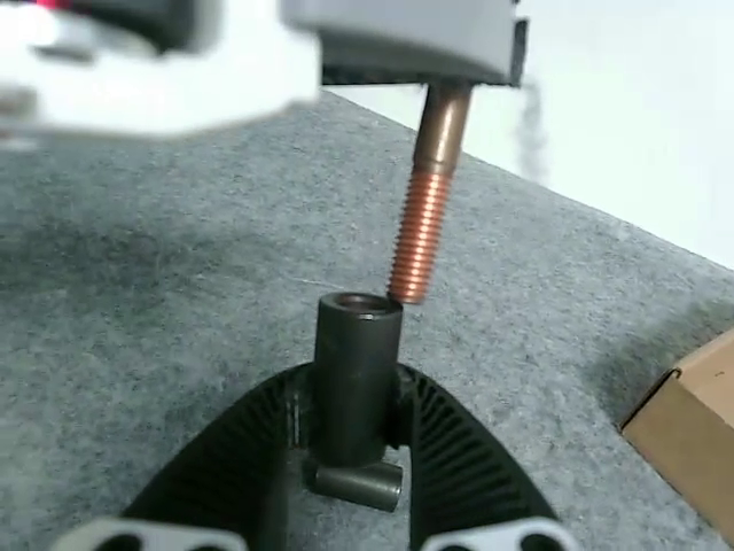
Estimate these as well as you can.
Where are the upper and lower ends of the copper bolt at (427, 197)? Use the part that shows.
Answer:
(451, 82) and (405, 303)
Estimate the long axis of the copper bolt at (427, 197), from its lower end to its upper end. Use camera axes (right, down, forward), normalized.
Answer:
x=0.20, y=-0.98, z=-0.04
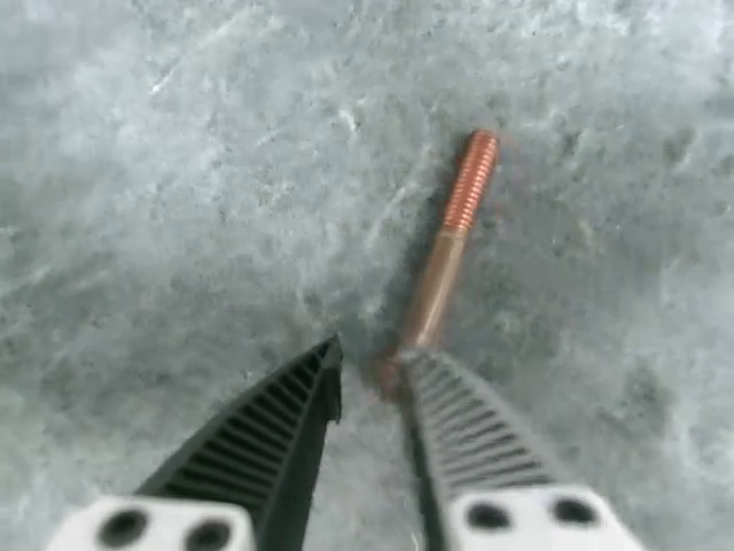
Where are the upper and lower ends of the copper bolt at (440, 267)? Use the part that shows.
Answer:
(491, 132) and (392, 397)
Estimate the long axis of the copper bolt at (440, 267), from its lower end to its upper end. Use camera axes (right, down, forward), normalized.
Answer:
x=0.34, y=-0.94, z=-0.05
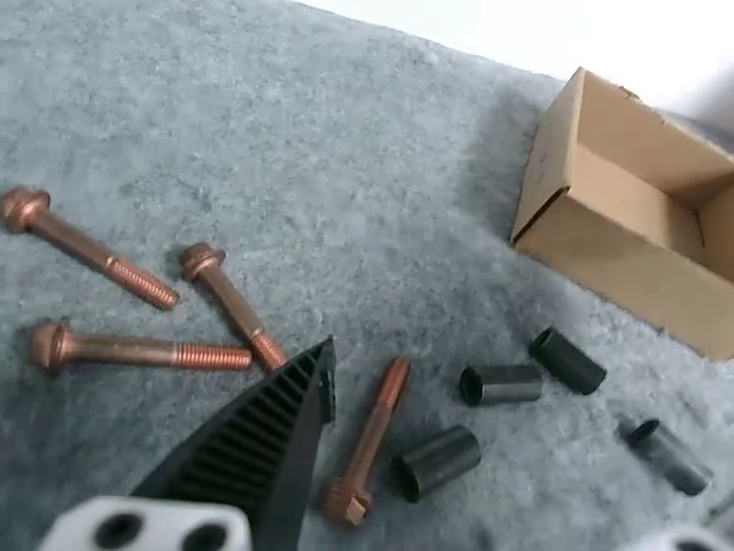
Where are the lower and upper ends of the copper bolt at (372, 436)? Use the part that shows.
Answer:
(339, 523) and (402, 357)
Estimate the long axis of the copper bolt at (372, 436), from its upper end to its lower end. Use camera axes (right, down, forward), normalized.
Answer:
x=-0.33, y=0.61, z=-0.72
